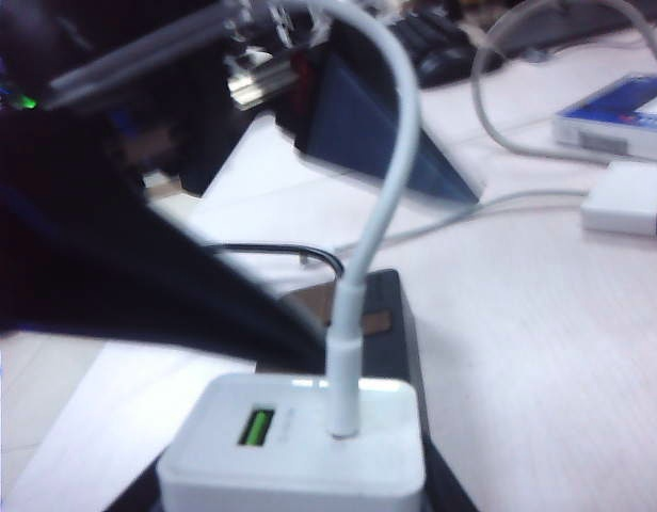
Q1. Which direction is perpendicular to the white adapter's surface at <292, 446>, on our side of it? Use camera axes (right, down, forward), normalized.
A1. [-0.03, -0.92, -0.39]

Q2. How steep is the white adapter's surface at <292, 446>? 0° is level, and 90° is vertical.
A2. 19 degrees

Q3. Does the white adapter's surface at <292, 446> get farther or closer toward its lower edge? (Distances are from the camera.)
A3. Closer

